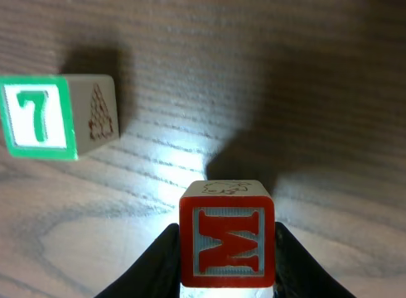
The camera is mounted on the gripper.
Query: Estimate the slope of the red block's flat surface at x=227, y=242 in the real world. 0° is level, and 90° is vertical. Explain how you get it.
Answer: Normal (right, down, forward): [-0.09, 0.02, -1.00]
Up: [-0.22, 0.26, -0.94]
Result: 16 degrees
